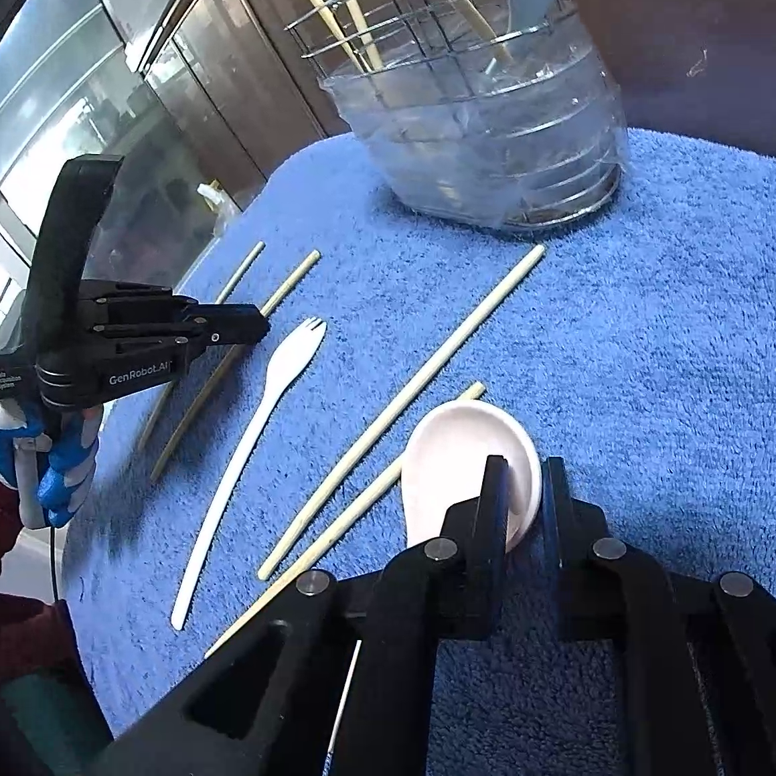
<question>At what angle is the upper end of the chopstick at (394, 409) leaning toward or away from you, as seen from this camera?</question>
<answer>3 deg toward</answer>
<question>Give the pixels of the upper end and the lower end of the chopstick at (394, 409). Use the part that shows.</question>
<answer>(543, 246) and (257, 577)</answer>
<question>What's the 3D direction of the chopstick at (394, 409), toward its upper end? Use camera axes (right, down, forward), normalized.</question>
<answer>x=0.67, y=-0.74, z=-0.01</answer>
